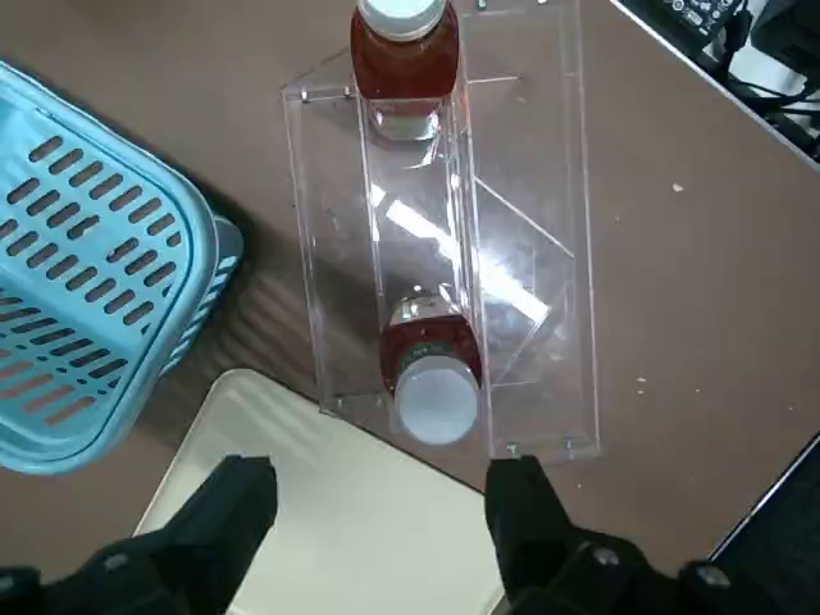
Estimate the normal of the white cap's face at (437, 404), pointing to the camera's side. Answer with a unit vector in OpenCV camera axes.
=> [0.00, 0.05, -1.00]
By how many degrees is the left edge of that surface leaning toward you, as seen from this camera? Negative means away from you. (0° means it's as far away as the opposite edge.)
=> 3
